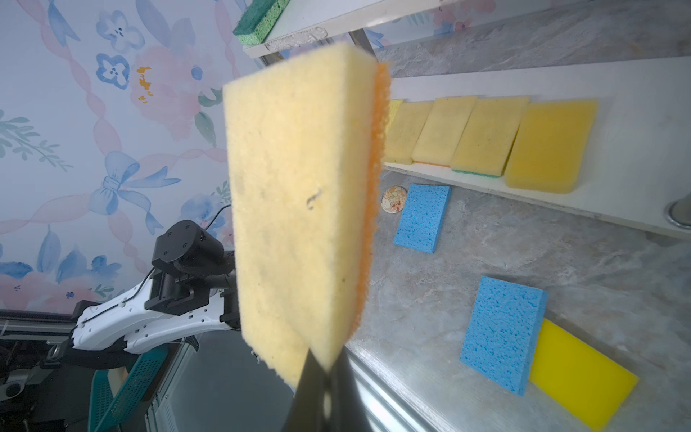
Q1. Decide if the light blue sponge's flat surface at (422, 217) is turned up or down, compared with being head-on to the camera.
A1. up

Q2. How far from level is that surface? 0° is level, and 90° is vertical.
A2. 1 degree

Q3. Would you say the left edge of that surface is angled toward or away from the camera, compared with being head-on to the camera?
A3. away

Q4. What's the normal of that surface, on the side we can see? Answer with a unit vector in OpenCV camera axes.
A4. x=-0.54, y=-0.37, z=-0.75

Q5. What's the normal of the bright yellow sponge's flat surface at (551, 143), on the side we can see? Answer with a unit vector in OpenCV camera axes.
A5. x=-0.58, y=-0.37, z=-0.72

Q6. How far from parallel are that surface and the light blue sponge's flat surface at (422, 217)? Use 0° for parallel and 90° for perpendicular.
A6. 3 degrees

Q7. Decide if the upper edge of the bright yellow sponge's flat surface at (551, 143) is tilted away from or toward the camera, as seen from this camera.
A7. away

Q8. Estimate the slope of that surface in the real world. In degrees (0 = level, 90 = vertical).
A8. 4 degrees

